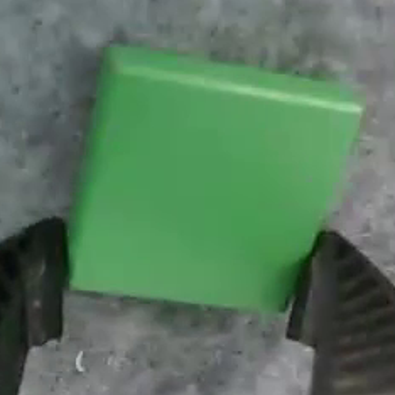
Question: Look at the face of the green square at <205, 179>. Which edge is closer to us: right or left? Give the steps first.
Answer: Normal (right, down, forward): x=0.13, y=0.52, z=-0.85
Result: left

